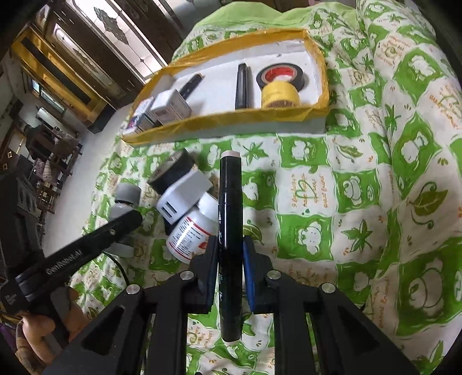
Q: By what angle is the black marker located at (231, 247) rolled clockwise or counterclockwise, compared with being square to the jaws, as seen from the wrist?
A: 0°
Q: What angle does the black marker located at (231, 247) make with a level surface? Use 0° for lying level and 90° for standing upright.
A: 7°
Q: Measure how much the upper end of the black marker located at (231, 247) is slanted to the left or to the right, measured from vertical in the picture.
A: 0°
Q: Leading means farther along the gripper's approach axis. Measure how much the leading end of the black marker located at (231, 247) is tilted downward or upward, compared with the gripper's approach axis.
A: 61° up
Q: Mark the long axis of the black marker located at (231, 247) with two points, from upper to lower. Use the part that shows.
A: (230, 150) and (231, 342)
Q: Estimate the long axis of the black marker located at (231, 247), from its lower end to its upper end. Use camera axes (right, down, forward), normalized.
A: (0.00, -0.96, 0.28)
